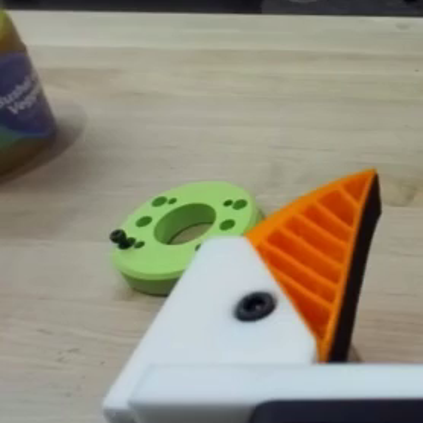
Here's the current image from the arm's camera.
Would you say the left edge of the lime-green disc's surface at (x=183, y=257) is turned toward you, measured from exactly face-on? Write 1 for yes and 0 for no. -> 0
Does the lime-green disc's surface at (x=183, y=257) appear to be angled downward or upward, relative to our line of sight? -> Upward
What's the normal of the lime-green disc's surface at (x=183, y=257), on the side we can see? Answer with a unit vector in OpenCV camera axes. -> [-0.31, -0.71, -0.63]
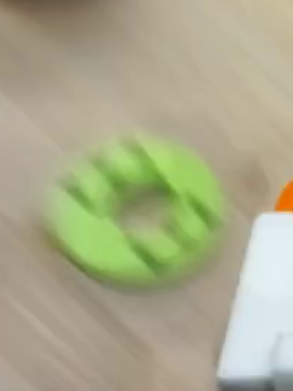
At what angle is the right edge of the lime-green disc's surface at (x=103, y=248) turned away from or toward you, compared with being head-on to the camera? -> 0°
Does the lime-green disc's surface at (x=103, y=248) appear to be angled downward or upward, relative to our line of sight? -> Upward
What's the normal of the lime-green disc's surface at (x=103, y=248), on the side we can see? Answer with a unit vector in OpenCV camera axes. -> [0.06, -0.38, -0.93]
